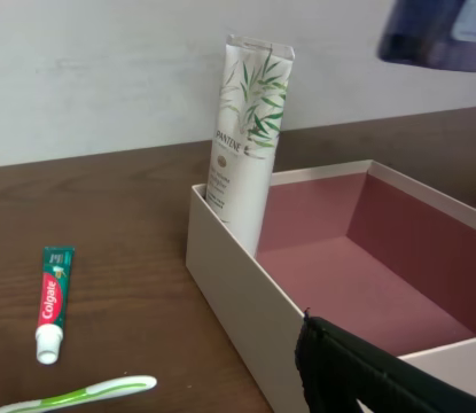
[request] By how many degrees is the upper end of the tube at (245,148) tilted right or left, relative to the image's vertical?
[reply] 7 degrees right.
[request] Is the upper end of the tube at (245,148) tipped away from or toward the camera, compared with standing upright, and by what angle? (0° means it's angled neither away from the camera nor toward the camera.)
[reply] 5 degrees away.
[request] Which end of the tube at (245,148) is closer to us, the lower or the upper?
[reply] Upper.
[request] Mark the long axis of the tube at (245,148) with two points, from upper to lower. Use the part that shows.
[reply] (259,35) and (232,252)
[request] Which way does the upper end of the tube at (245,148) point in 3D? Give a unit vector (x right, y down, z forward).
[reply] (0.11, -0.90, -0.43)
